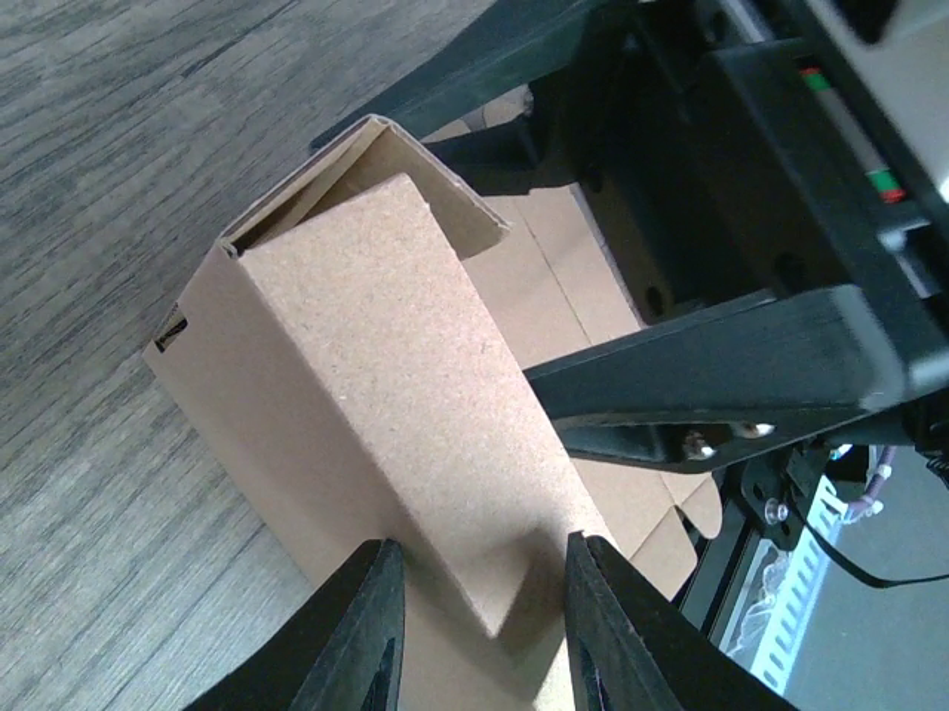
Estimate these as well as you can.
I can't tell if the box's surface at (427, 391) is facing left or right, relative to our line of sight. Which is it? right
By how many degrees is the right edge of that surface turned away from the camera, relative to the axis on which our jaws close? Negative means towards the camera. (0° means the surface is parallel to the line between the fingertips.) 30
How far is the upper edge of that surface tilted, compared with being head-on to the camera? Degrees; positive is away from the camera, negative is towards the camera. 1
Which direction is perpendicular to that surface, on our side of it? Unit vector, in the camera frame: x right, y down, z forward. (0.49, -0.07, -0.87)
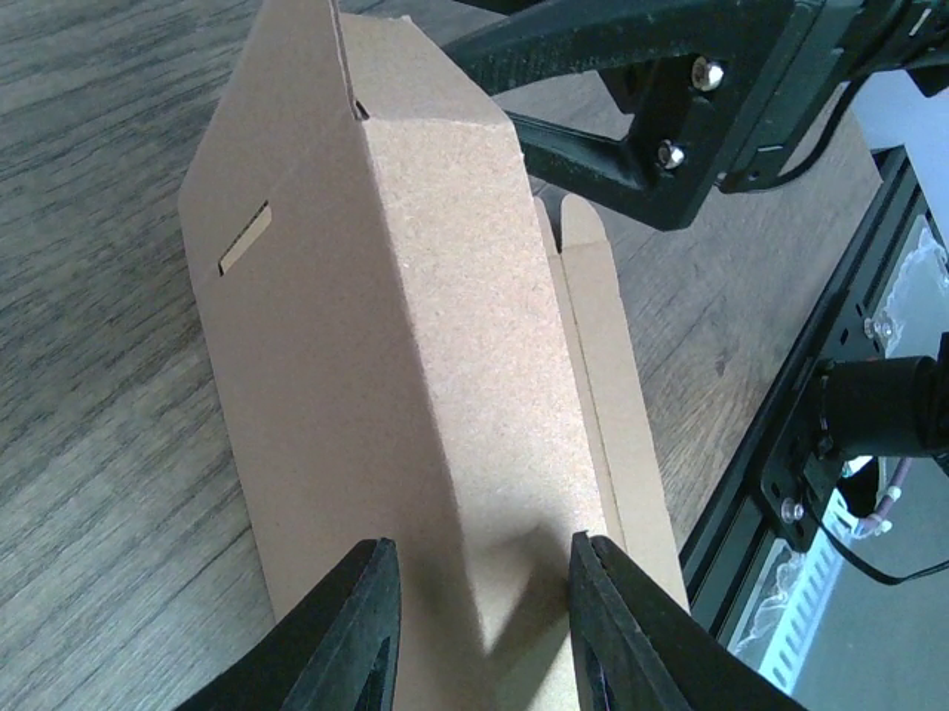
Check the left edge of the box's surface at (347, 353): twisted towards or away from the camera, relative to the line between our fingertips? away from the camera
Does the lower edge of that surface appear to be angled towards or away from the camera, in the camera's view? away from the camera
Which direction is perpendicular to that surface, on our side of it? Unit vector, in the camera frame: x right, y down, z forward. (-0.79, 0.19, -0.59)
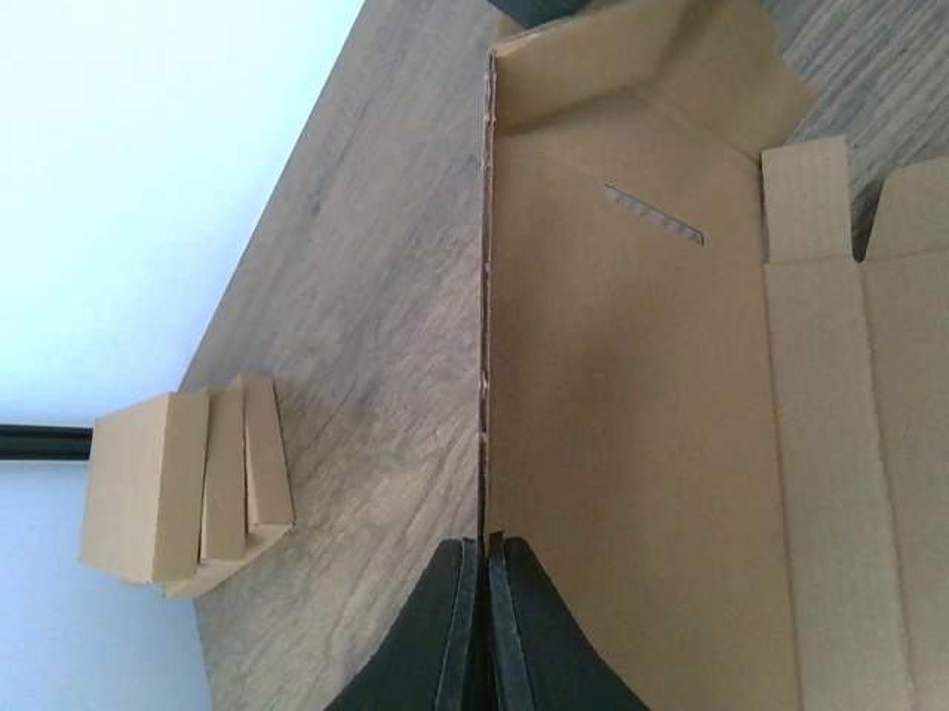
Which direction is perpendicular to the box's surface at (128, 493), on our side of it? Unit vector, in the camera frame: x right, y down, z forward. (-0.70, -0.15, -0.70)
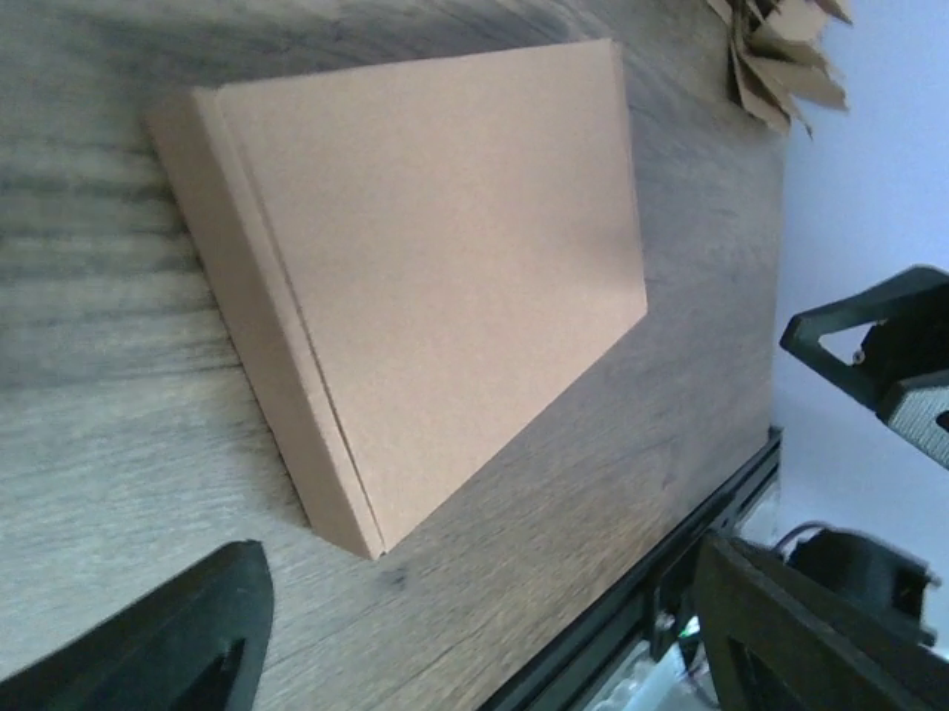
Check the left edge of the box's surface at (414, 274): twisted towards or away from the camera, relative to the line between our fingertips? towards the camera
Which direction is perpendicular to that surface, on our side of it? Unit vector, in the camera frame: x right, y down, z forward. (0.76, 0.07, -0.65)
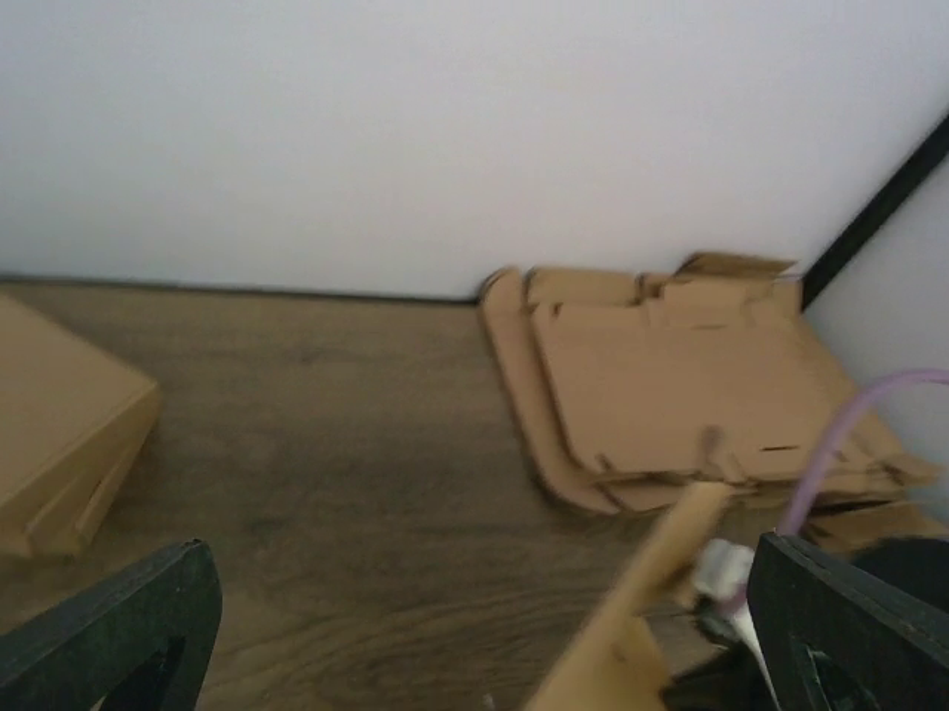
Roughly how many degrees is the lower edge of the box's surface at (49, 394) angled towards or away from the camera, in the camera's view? towards the camera by 39 degrees
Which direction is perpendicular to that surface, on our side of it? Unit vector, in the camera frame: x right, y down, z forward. (0.29, -0.67, -0.69)
